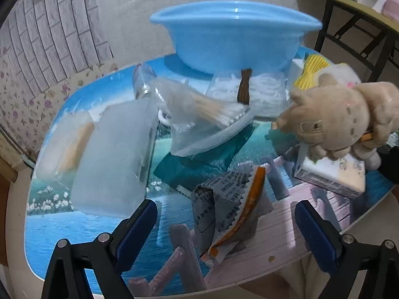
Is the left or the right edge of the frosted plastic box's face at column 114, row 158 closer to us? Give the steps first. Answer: Normal (right, down, forward): (-0.07, -0.57, -0.82)
Result: right
